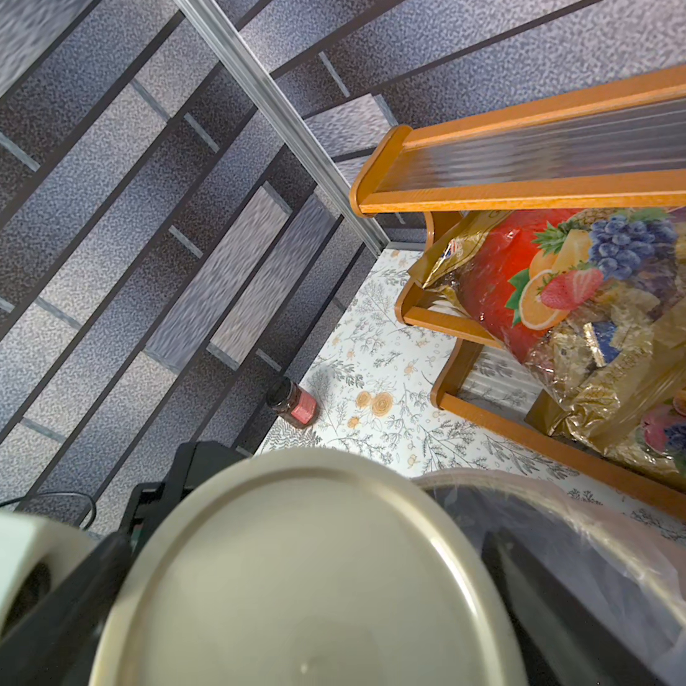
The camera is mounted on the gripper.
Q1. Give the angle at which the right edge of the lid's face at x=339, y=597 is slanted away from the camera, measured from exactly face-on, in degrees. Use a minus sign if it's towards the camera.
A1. -1

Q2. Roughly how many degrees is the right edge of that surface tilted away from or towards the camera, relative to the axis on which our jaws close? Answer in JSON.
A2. {"direction": "towards", "degrees": 5}

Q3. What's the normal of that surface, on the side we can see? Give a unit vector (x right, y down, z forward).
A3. (-0.01, -0.48, -0.87)

